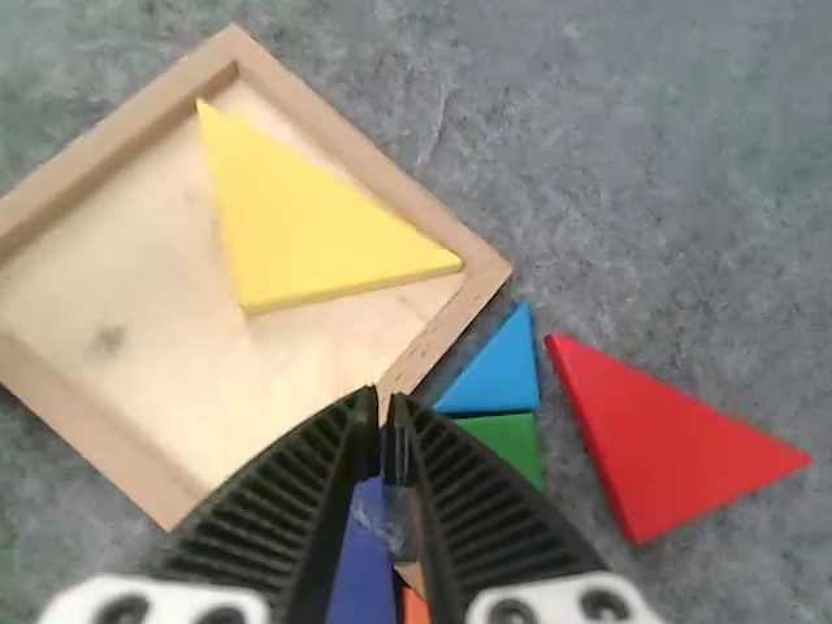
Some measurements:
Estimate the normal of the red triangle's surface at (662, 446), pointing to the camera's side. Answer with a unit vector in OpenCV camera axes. x=0.17, y=-0.26, z=-0.95
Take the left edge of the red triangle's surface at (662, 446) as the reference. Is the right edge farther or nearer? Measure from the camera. farther
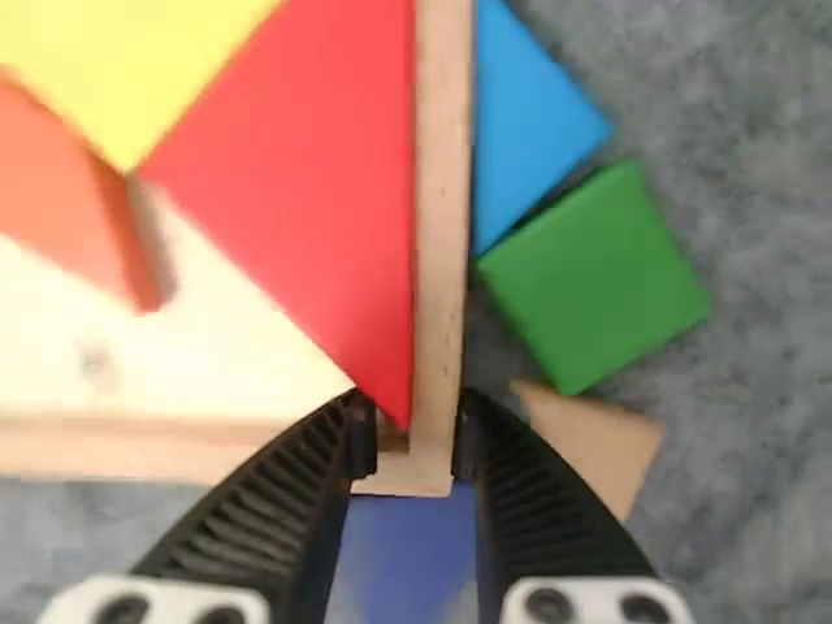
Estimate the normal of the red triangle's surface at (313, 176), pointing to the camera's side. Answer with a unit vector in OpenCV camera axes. x=-0.03, y=0.27, z=-0.96
